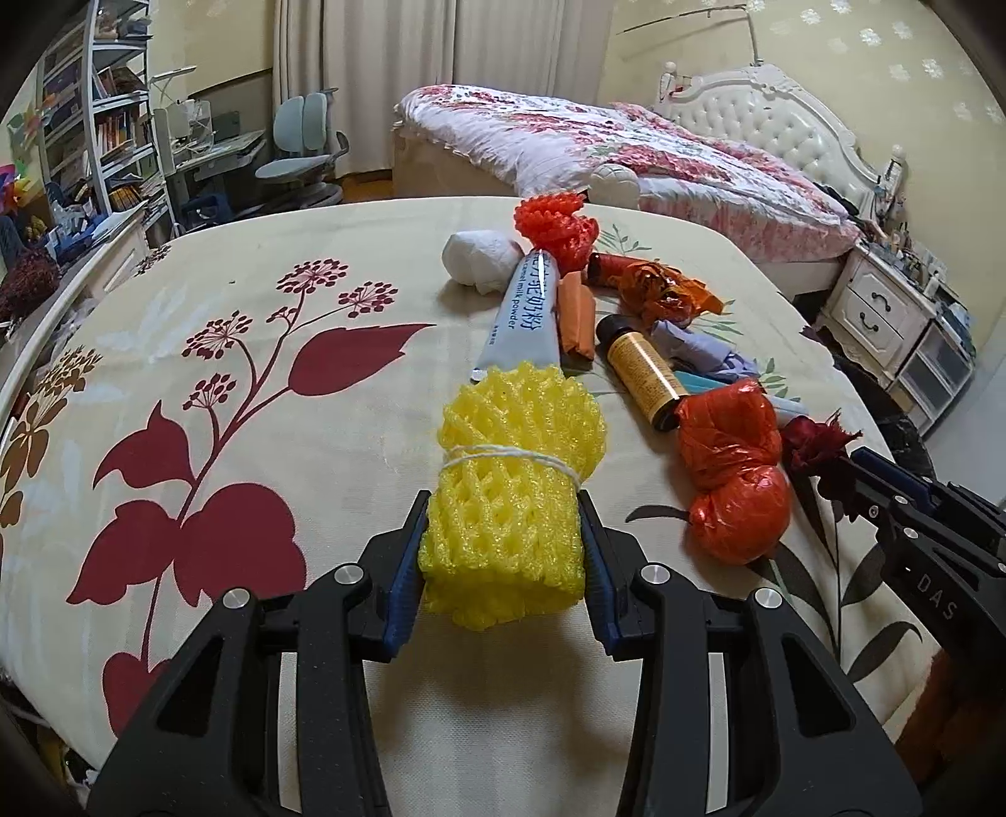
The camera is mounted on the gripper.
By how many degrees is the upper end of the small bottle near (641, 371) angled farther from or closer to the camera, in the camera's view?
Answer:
Farther from the camera by 34 deg.
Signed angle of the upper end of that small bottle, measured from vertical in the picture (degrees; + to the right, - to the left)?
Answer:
-35
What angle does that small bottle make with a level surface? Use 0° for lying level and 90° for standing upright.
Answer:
0 deg.
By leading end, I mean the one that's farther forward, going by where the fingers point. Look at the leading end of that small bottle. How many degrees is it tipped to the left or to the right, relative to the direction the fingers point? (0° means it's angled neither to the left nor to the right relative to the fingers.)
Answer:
To the left by 19 deg.
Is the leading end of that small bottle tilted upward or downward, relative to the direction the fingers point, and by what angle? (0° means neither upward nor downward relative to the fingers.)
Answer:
Upward by 35 deg.
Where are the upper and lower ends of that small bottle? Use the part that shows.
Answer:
(603, 318) and (678, 426)
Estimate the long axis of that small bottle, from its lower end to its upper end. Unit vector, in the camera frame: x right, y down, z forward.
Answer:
[-0.27, -0.74, 0.61]
